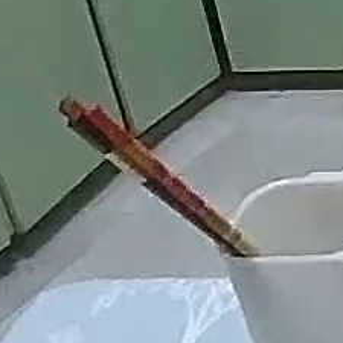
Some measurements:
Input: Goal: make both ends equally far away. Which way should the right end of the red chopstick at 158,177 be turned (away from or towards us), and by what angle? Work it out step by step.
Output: Ends: right 253,258; left 64,96
Axis, left to right (right, down, forward): (0.67, 0.58, 0.46)
Result: Turn it 27 deg towards us.
